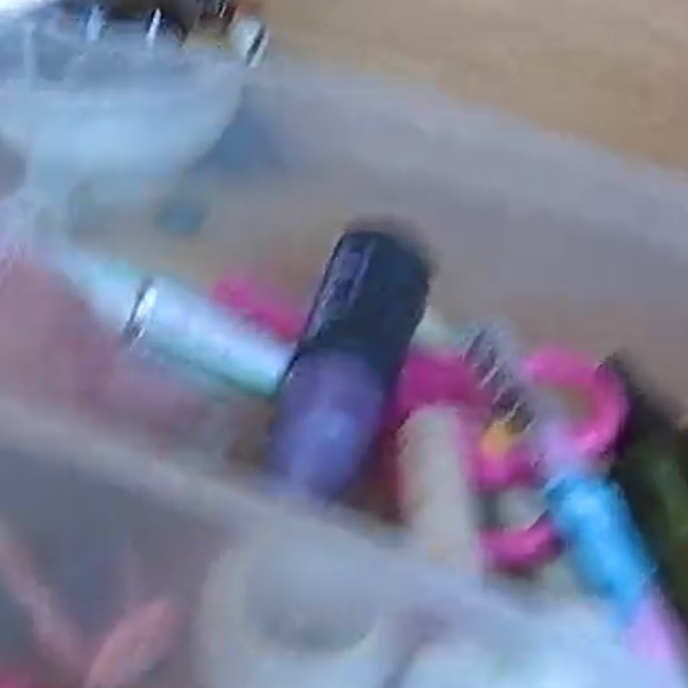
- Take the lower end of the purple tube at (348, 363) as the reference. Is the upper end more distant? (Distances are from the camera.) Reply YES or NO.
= YES
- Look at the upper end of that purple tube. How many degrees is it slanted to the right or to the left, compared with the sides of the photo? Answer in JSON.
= {"direction": "right", "degrees": 18}
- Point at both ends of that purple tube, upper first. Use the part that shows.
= (391, 230) and (302, 495)
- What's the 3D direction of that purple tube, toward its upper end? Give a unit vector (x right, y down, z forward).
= [0.28, -0.79, 0.54]
